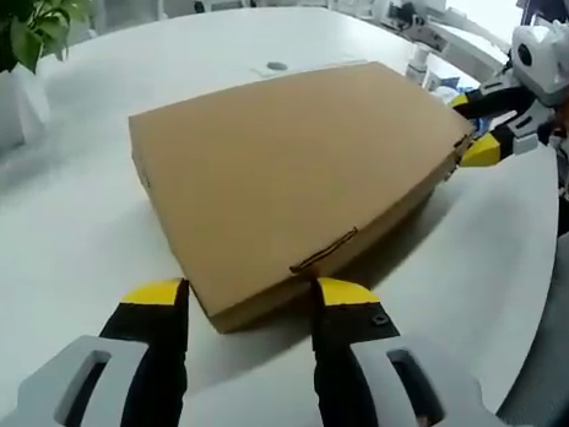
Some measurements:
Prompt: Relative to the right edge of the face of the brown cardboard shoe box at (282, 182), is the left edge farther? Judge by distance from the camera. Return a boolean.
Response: False

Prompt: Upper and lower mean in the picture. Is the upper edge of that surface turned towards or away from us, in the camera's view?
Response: Away.

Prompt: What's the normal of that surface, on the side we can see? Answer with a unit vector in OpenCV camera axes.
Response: (0.13, -0.56, -0.82)

